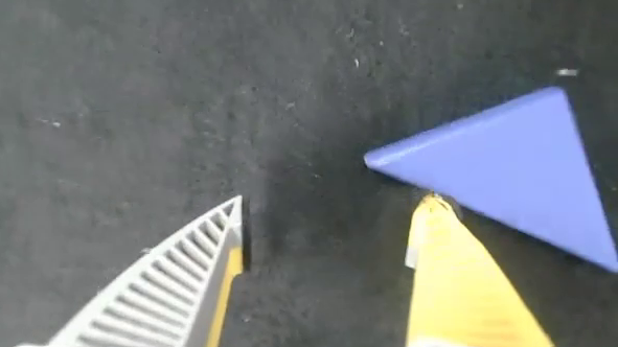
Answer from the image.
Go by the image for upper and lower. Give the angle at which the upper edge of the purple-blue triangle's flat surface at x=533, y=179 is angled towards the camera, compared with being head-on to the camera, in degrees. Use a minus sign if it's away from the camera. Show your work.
Normal (right, down, forward): x=-0.05, y=0.28, z=-0.96
Result: 18

